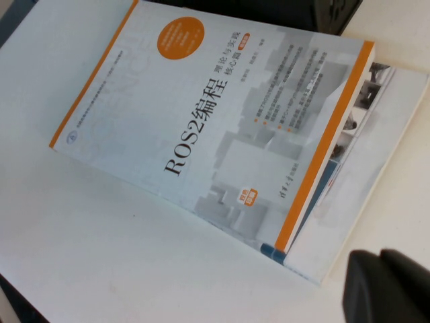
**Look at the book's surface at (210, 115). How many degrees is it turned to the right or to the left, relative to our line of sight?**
21° left

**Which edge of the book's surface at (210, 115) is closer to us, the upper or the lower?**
lower

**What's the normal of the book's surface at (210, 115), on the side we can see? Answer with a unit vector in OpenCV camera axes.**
x=-0.31, y=-0.35, z=-0.88

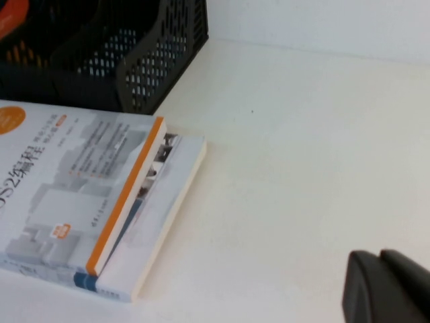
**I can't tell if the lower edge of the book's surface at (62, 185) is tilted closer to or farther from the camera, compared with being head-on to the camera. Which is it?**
closer

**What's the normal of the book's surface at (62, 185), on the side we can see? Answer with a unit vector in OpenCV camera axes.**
x=-0.05, y=-0.68, z=-0.73

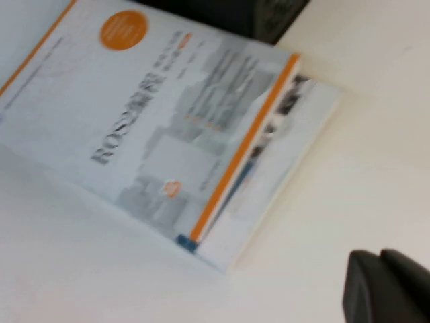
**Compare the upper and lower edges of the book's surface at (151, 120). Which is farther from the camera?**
upper

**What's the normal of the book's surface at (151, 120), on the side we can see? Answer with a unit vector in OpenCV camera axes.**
x=-0.14, y=-0.38, z=-0.91

